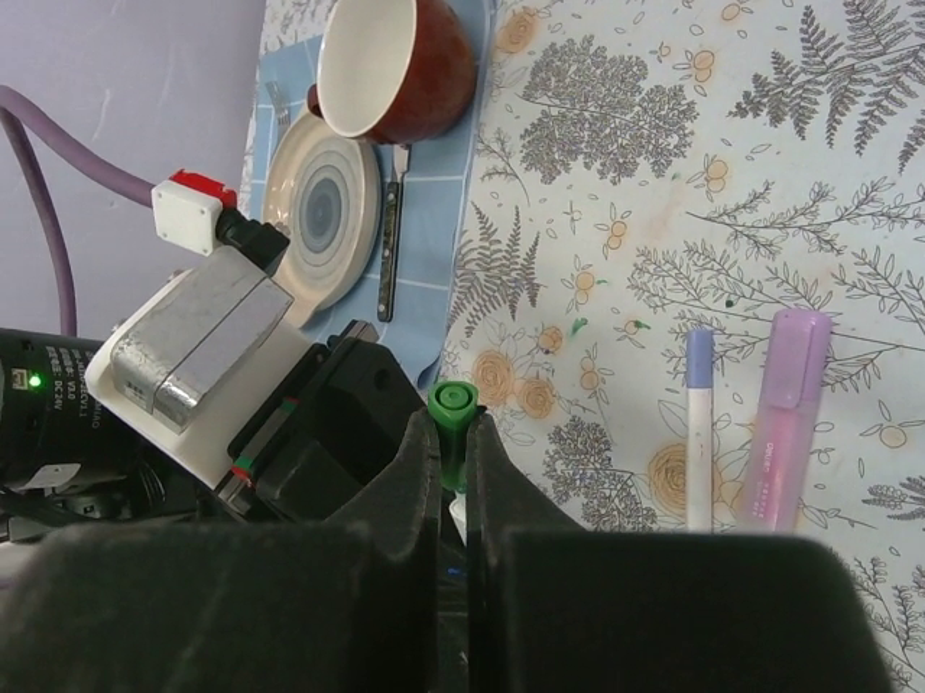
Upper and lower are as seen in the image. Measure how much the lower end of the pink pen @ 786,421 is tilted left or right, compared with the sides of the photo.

left by 8 degrees

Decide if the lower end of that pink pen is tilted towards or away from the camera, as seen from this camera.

away

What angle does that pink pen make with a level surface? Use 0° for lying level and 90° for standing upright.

4 degrees

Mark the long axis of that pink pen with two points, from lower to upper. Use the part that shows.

770,535 and 800,309

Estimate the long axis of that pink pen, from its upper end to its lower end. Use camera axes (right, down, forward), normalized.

(-0.05, 0.99, 0.13)

